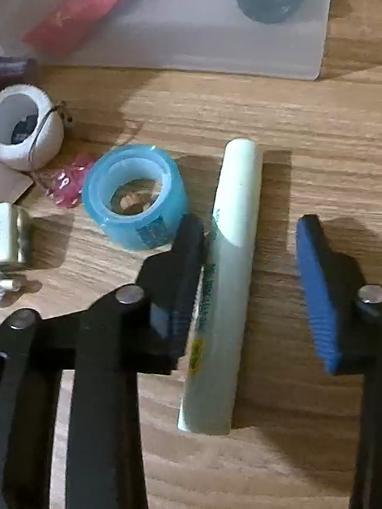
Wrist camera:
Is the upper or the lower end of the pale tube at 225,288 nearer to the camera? The lower end.
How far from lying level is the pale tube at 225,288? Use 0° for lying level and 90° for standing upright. 2 deg.
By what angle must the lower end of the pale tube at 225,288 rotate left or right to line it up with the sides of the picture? Turn it 8 deg right.
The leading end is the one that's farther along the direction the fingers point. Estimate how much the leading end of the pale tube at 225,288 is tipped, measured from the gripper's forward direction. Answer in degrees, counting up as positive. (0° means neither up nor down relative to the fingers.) 38
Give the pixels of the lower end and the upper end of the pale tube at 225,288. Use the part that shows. 205,434 and 246,139
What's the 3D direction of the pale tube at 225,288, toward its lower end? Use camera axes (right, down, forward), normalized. (-0.18, 0.94, -0.30)
